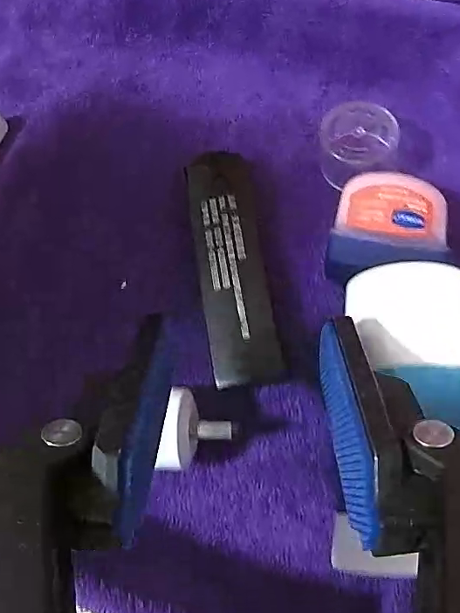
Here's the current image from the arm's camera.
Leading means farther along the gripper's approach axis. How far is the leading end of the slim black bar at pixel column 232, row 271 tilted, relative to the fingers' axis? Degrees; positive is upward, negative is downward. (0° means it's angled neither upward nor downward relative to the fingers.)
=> 43
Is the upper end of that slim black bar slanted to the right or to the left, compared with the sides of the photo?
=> left
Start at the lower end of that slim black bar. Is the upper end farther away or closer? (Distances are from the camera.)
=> farther away
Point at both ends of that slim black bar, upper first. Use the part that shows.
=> column 211, row 154 and column 254, row 387
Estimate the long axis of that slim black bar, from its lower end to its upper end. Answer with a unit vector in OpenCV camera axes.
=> (-0.16, -0.92, 0.35)
